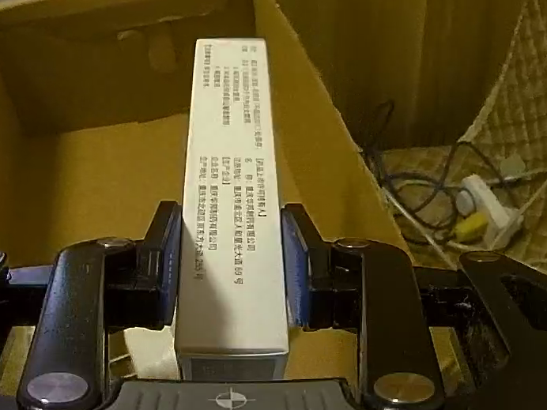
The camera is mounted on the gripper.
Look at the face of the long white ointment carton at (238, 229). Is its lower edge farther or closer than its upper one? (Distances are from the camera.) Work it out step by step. Normal (right, down, forward): [0.02, -0.70, -0.72]
Result: closer
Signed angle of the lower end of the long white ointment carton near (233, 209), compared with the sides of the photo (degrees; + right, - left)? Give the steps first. Ends: lower (232, 380); upper (232, 38)
Result: 0
